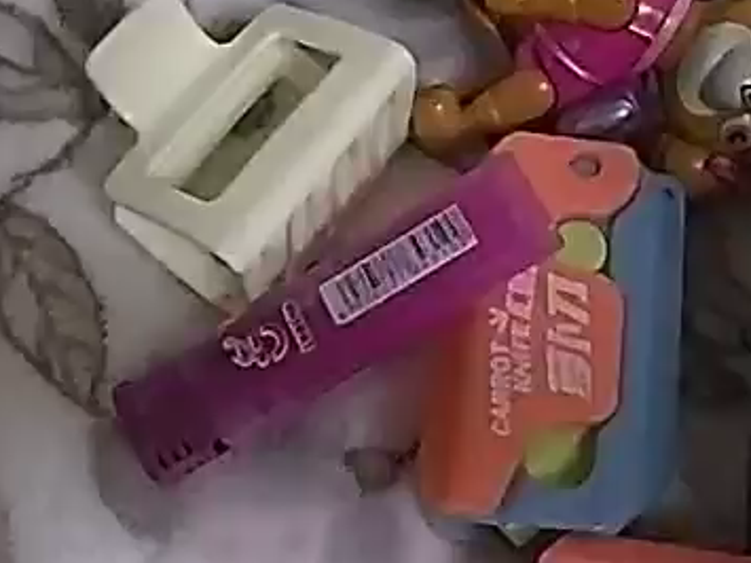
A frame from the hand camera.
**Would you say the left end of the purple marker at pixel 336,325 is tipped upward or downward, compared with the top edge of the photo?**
Down

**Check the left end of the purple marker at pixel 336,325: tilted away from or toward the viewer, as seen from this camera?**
Away

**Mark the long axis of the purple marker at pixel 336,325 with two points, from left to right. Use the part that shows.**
131,445 and 539,202

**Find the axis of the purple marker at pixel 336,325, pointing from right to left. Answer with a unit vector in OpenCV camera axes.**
(-0.85, 0.51, 0.13)

